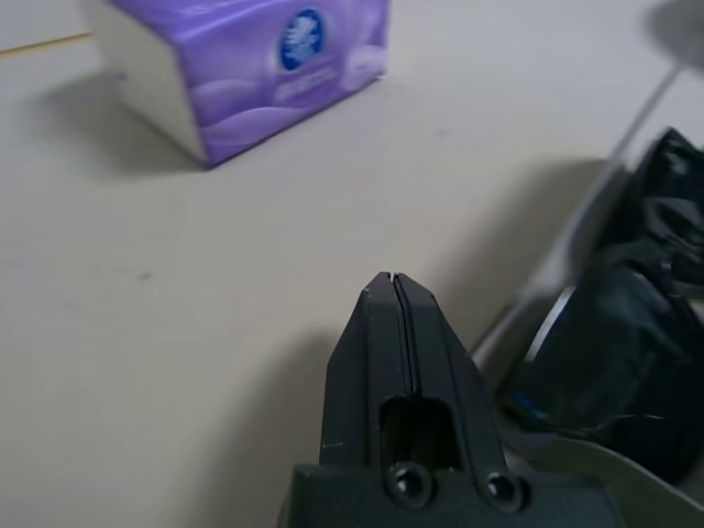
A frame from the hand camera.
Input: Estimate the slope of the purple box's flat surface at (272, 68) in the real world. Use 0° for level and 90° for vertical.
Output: 89 degrees
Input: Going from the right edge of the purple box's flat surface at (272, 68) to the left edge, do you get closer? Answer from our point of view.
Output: yes
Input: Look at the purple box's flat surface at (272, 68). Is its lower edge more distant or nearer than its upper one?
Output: more distant
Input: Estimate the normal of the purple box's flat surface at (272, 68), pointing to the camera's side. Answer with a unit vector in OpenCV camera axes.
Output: (0.72, 0.54, -0.44)
